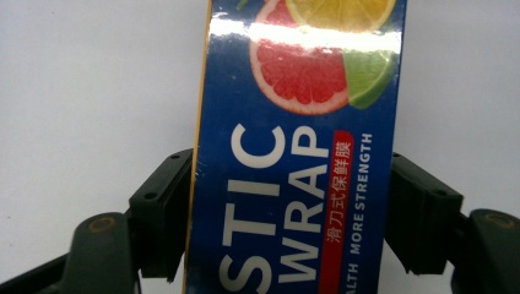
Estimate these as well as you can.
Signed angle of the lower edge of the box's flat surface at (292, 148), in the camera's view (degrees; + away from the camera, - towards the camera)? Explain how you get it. Normal (right, down, forward): [-0.06, 0.02, -1.00]
Result: 2
